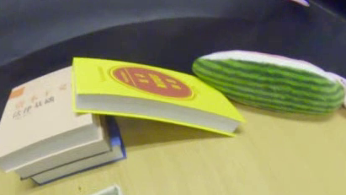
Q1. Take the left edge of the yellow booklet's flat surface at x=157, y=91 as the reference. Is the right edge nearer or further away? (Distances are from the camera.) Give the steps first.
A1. Normal (right, down, forward): x=0.38, y=-0.82, z=-0.43
Result: further away

